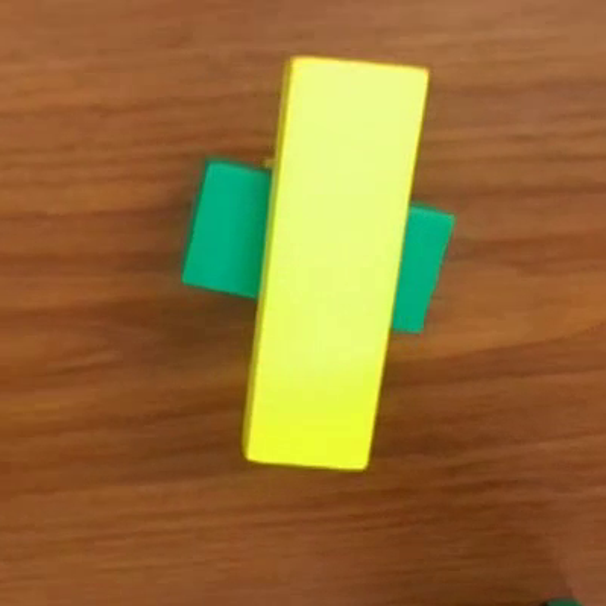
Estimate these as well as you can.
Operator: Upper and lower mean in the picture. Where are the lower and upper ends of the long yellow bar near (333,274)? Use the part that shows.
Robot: (307,467) and (362,61)
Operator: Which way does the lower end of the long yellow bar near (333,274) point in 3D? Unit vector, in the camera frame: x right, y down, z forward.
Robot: (-0.12, 0.98, 0.14)
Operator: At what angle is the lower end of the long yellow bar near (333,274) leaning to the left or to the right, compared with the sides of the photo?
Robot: 8 degrees to the left
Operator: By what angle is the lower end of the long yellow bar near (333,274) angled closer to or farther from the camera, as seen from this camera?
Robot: 7 degrees farther from the camera
